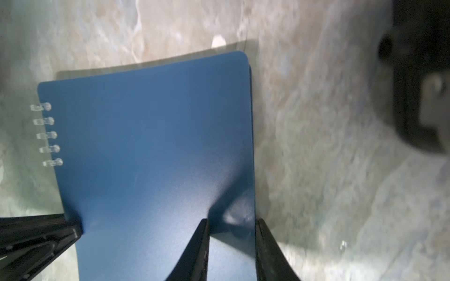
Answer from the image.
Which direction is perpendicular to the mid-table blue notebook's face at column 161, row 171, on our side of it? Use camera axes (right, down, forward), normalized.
(-0.21, 0.15, -0.97)
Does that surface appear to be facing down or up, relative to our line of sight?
Down
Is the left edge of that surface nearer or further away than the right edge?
Further away
